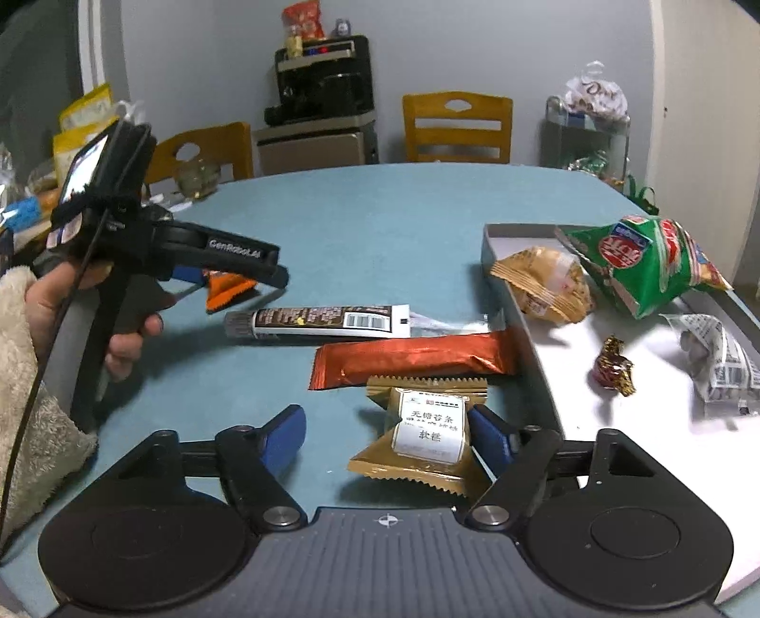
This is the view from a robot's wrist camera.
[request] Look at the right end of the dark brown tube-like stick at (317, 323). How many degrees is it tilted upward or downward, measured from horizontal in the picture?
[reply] 1 deg up
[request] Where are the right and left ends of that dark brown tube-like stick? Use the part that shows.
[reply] (410, 321) and (225, 325)
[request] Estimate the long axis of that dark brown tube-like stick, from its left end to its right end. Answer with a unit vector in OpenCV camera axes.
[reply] (1.00, -0.02, -0.04)
